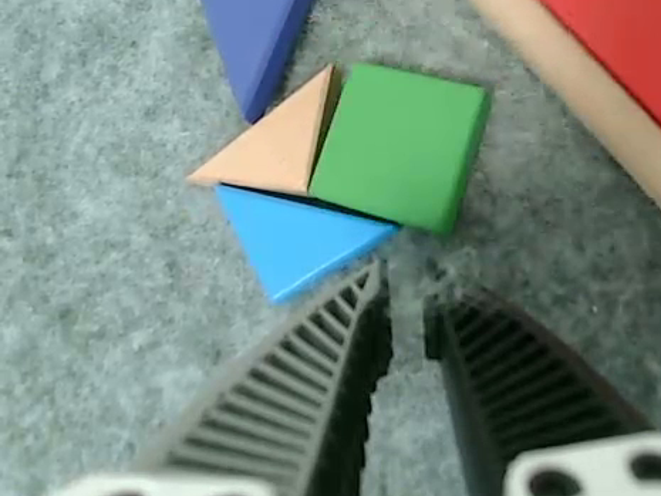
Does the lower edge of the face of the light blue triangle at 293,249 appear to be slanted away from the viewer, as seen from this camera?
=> No
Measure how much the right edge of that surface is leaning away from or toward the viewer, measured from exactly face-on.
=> 28 deg toward
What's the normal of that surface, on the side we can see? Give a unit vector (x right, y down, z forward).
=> [-0.41, -0.18, -0.90]
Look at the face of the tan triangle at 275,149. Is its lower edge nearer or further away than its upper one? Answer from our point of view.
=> Nearer
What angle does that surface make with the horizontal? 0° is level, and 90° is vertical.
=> 8 deg
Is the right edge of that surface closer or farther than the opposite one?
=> Closer
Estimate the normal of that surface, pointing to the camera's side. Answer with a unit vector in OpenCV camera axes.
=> [-0.47, -0.25, -0.85]
